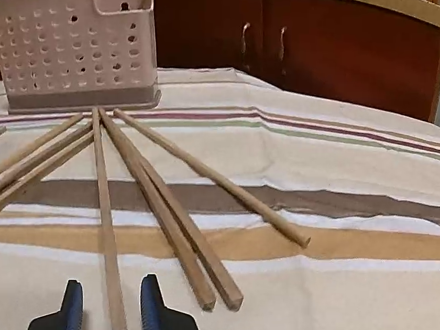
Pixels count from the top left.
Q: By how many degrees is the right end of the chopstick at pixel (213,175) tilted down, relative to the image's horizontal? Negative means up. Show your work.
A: Ends: right (307,244); left (113,111)
Result: 34
